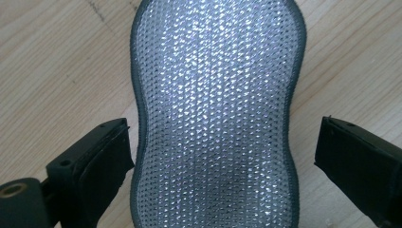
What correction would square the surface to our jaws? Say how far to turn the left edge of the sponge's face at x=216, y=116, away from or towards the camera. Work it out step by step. Normal (right, down, forward): [-0.03, 0.03, -1.00]
Line between the fingertips: [1.00, 0.00, 0.00]
Result: turn it 2° towards the camera
